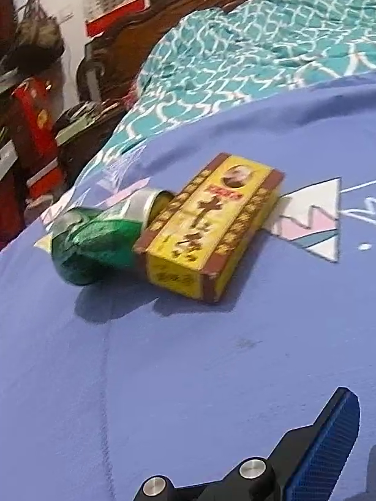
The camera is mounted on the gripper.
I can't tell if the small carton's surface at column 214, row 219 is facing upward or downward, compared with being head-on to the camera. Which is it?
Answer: Upward
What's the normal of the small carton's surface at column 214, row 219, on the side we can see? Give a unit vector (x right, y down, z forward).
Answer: x=0.02, y=-0.72, z=-0.69
